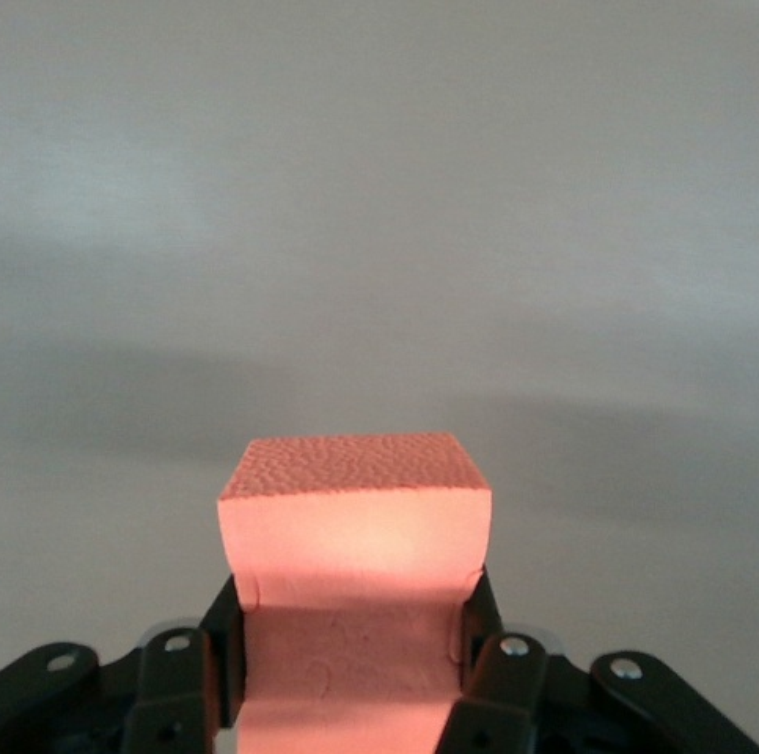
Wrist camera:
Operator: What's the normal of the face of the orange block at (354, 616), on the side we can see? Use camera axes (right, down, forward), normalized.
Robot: x=0.04, y=0.14, z=-0.99
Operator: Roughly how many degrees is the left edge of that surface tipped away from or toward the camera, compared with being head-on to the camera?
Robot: 0°
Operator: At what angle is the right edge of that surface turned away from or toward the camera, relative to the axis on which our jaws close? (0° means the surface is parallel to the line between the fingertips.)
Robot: 4° away
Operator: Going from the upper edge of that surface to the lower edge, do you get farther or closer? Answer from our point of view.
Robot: Farther
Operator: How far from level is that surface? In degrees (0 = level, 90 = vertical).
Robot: 5°
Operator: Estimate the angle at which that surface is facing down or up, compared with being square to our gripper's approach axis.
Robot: 4° down
